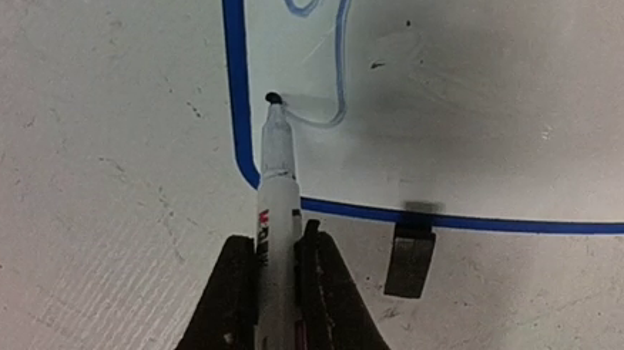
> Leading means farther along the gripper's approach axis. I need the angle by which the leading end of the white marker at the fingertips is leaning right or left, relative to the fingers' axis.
0 deg.
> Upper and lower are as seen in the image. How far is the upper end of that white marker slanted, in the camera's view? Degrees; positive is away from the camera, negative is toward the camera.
48
